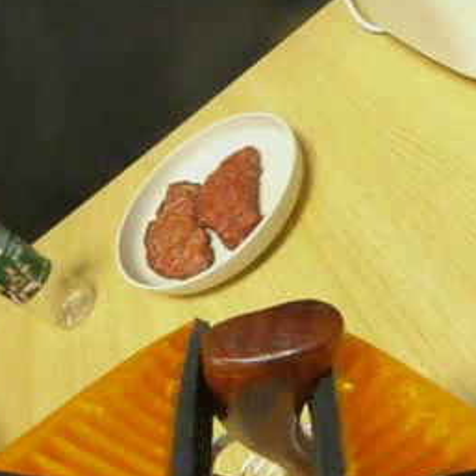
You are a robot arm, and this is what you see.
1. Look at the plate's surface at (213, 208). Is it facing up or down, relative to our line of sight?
up
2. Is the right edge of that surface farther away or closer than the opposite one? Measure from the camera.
closer
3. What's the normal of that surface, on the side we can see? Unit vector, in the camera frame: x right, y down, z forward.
x=-0.63, y=-0.49, z=-0.61
